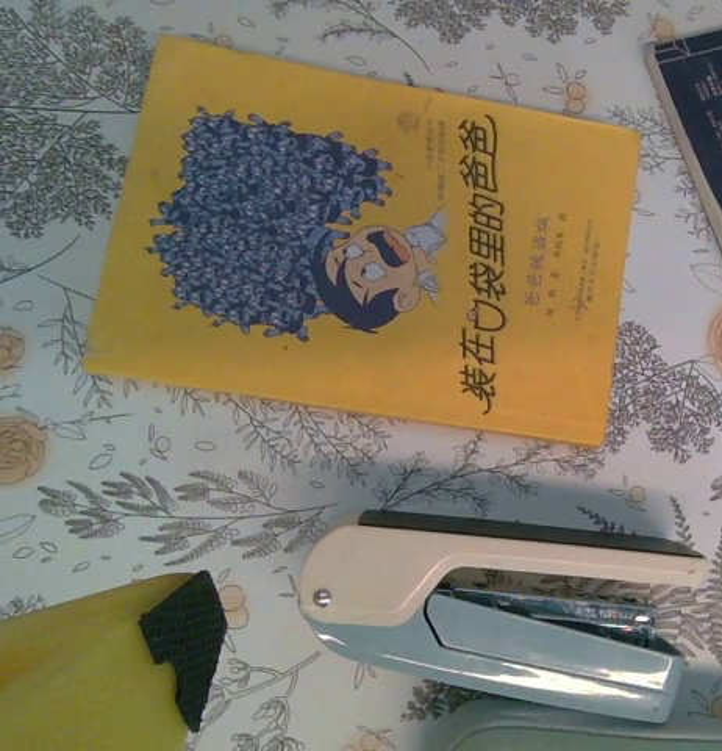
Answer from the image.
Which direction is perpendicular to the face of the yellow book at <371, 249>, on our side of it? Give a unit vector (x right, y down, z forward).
[-0.09, -0.11, -0.99]

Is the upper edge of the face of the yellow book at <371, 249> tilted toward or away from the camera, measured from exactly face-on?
away

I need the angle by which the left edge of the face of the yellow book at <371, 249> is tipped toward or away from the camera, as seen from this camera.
4 degrees away

